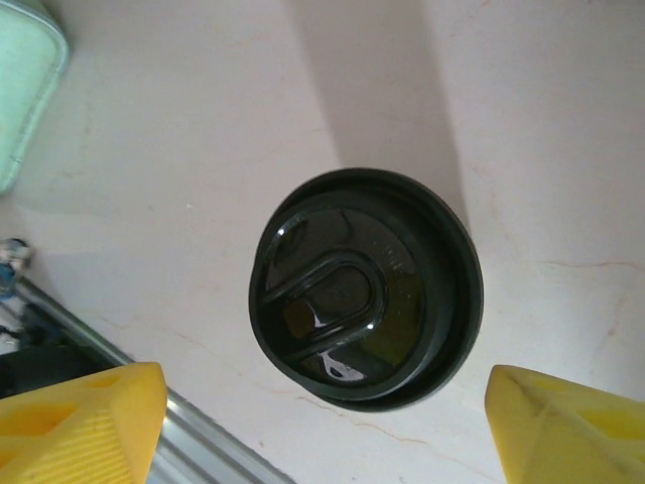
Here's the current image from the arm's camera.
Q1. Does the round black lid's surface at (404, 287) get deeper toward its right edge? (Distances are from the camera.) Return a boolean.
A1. false

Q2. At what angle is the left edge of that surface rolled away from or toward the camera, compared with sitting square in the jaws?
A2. 28 degrees away from the camera

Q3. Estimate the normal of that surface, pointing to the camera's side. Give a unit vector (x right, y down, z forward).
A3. (-0.47, 0.05, -0.88)

